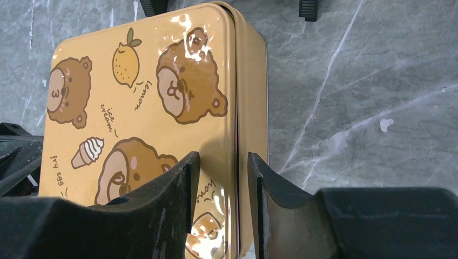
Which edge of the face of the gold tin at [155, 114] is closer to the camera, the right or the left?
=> right
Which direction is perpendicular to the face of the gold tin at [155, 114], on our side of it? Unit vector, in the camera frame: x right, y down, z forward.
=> [-0.42, 0.01, -0.91]
